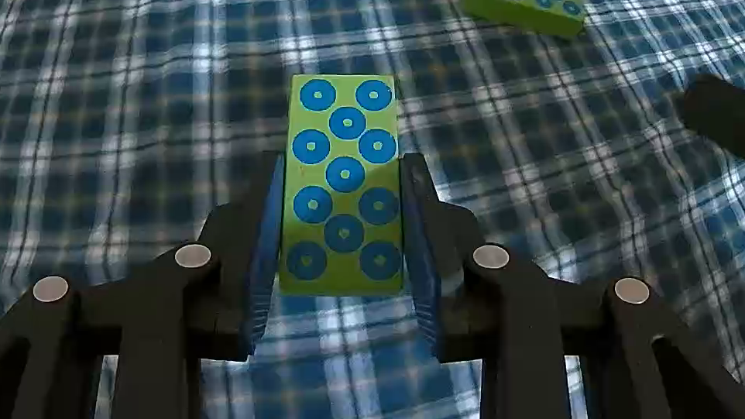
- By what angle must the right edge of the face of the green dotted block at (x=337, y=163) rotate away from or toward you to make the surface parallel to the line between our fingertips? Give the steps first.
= Normal (right, down, forward): [0.04, -0.30, -0.95]
Line between the fingertips: [1.00, -0.01, 0.08]
Result: Turn it away from me by 2 degrees.
